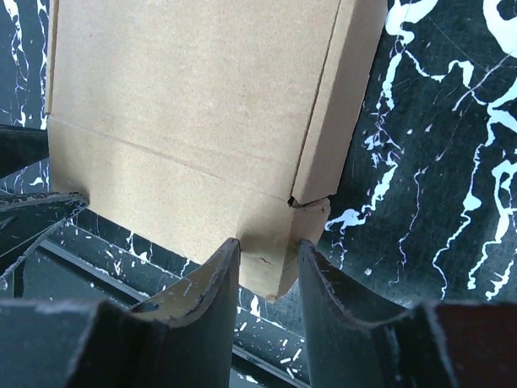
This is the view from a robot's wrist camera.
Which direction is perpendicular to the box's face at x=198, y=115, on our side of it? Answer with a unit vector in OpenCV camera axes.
[-0.50, 0.11, -0.86]
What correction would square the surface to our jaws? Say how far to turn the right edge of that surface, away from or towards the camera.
Turn it 28° away from the camera.
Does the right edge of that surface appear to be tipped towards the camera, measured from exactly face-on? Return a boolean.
True
